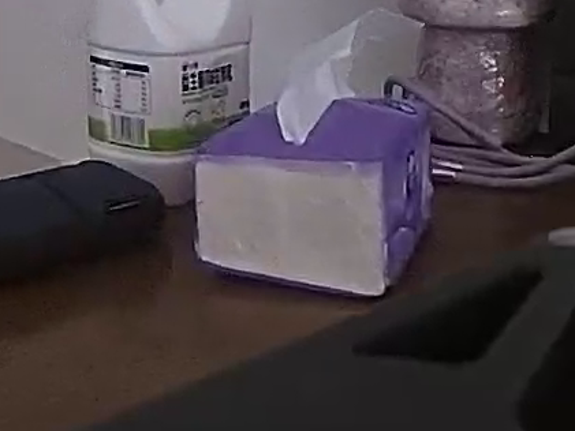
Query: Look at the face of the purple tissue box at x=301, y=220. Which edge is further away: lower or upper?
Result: The lower edge.
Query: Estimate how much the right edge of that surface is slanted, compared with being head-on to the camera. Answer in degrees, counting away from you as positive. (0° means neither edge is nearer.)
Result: -19
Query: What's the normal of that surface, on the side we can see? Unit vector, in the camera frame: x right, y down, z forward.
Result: [-0.32, 0.28, -0.90]
